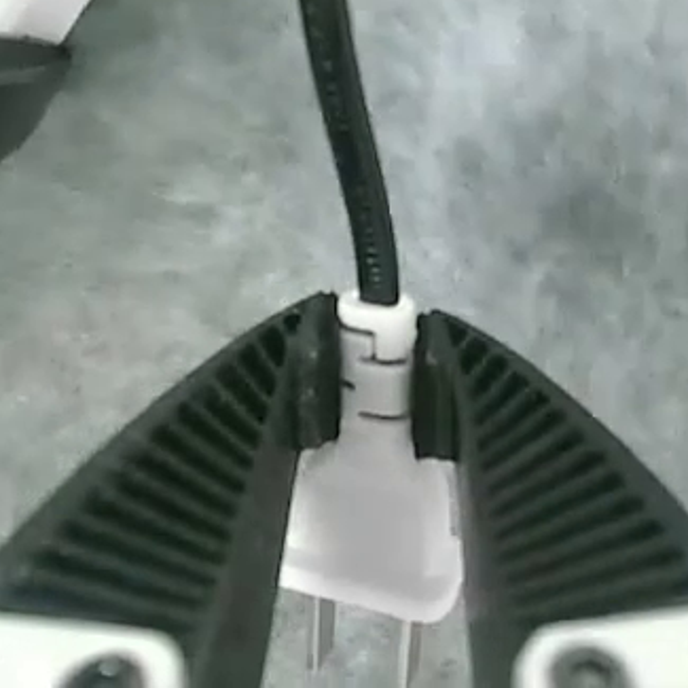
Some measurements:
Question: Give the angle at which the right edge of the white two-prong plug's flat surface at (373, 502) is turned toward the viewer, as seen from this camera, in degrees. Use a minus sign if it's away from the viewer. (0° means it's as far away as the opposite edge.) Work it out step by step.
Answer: Normal (right, down, forward): x=-0.17, y=0.43, z=-0.89
Result: 10

